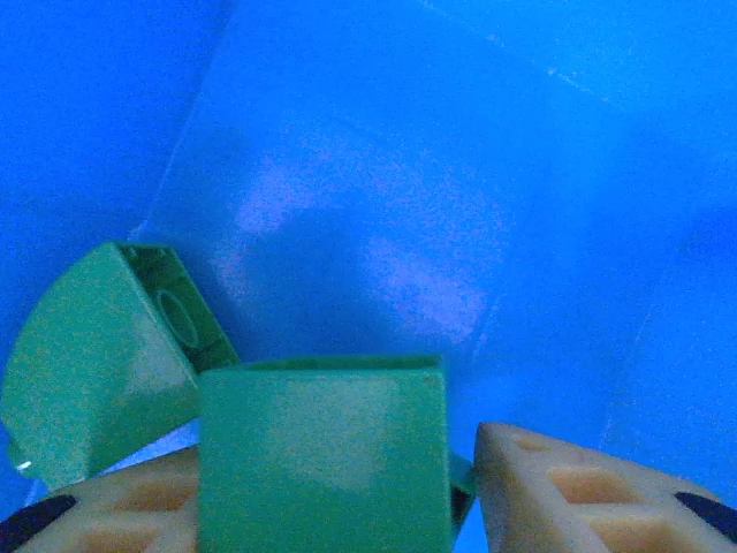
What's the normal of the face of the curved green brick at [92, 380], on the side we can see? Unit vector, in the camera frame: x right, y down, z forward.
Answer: (-0.04, 0.03, -1.00)
